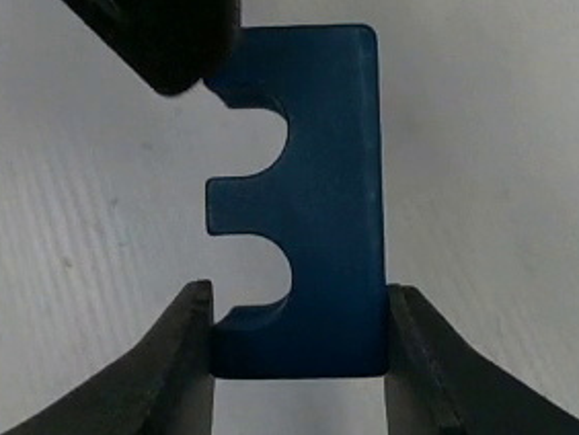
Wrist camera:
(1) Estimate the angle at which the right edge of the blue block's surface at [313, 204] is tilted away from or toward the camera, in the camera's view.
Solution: toward by 6°
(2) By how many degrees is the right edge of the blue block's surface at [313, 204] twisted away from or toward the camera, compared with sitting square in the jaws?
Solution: toward by 6°
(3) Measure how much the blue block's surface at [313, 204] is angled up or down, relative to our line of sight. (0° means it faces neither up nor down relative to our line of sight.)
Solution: up by 3°
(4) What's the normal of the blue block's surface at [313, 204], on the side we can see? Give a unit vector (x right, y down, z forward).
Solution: (-0.14, -0.03, -0.99)
